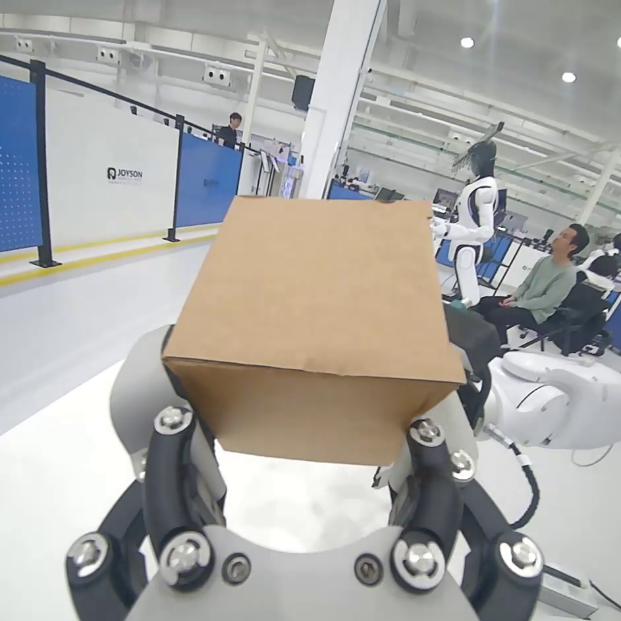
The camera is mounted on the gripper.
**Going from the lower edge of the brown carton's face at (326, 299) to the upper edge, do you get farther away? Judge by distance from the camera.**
yes

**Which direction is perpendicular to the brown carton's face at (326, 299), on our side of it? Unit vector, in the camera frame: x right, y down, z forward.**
[0.01, -0.68, -0.73]

